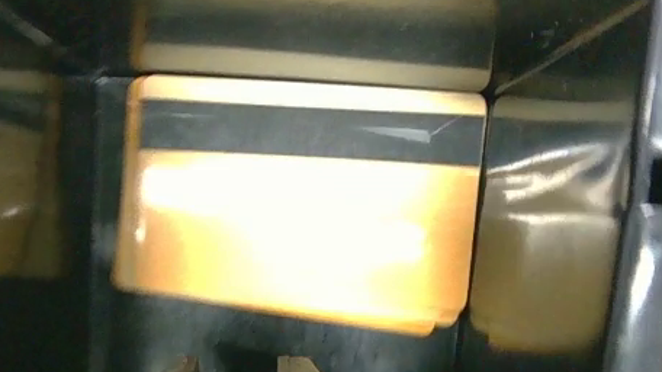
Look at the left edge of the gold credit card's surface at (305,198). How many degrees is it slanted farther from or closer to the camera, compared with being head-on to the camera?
Closer to the camera by 1°
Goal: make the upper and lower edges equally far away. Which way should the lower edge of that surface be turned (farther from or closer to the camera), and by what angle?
Turn it farther from the camera by 1°
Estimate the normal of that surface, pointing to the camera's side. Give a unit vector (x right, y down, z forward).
[0.05, -0.04, -1.00]
